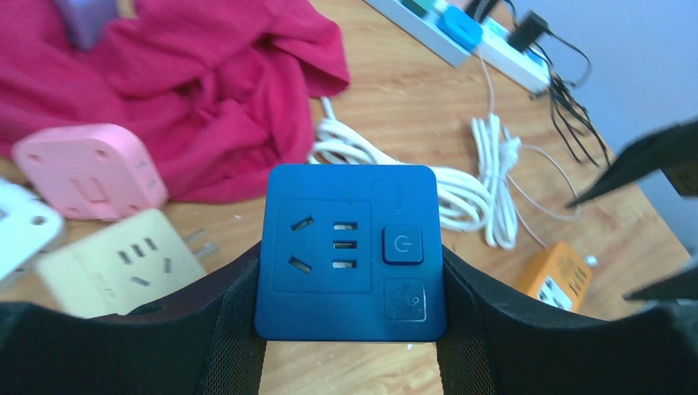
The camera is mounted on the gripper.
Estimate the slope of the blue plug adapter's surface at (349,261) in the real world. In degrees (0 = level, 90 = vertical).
27°
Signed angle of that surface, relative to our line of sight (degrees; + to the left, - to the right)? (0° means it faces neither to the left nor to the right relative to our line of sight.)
1
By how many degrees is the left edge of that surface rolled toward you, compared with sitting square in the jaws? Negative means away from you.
0
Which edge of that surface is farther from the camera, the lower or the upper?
upper
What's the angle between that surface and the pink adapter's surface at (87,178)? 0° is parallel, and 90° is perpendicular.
59°
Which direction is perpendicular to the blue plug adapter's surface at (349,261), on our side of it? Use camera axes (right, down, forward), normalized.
(-0.02, -0.39, -0.92)
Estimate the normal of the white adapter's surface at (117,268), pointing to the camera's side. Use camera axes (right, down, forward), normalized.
(0.43, -0.45, -0.78)
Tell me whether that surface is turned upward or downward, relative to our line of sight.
up
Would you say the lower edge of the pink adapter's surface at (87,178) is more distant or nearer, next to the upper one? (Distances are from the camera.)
more distant
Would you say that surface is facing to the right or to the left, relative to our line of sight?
left
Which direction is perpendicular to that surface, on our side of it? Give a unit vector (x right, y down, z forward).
(-0.08, 0.58, -0.81)
